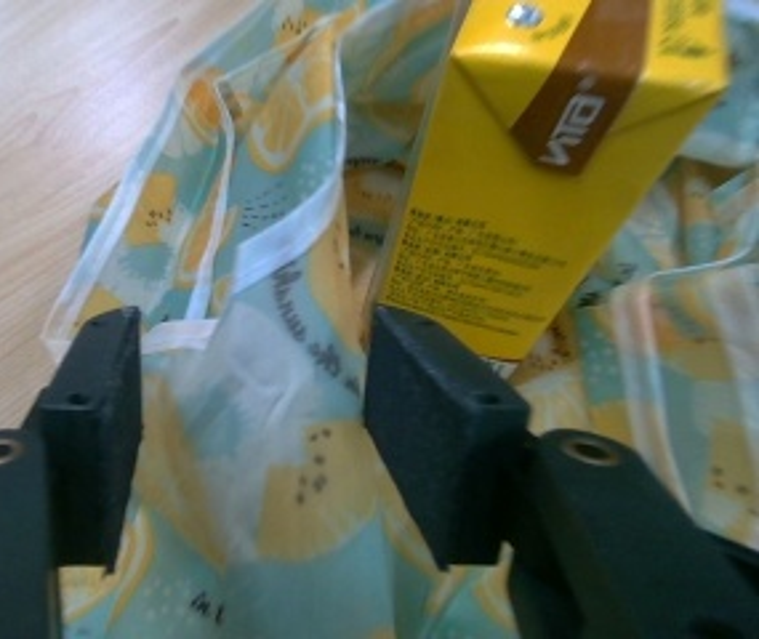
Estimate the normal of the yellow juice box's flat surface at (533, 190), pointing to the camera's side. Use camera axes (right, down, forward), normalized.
[-0.20, 0.78, -0.59]

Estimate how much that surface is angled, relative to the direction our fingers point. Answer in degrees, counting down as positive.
40

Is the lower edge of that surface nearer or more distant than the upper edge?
More distant

